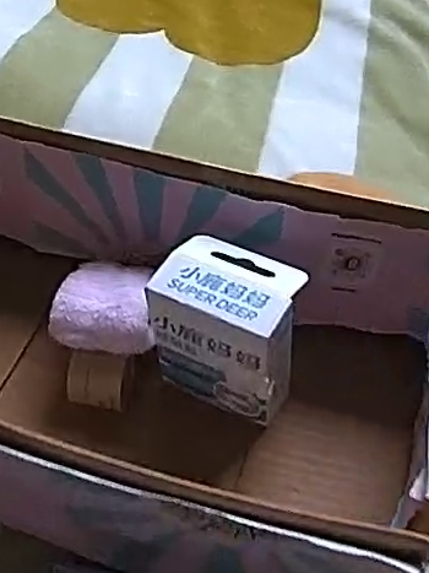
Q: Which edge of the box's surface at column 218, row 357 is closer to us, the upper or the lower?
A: upper
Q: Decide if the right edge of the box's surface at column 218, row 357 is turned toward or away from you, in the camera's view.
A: toward
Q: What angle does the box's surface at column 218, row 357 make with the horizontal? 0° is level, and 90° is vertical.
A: 88°
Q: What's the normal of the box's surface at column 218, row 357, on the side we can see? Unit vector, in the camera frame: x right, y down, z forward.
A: [-0.51, 0.67, -0.53]
